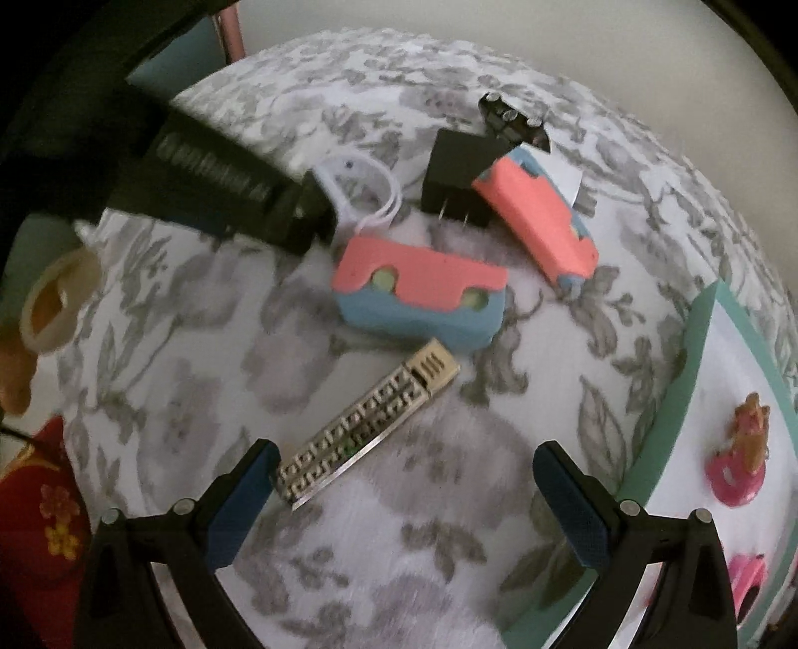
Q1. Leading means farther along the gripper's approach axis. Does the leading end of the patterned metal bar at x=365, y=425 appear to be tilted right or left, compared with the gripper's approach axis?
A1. Right

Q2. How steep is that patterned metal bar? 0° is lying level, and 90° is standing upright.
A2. 0 degrees

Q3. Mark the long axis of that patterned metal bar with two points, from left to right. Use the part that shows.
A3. x=279, y=495 and x=449, y=352

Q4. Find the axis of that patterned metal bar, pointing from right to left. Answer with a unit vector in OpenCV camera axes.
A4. [-0.75, 0.61, -0.25]

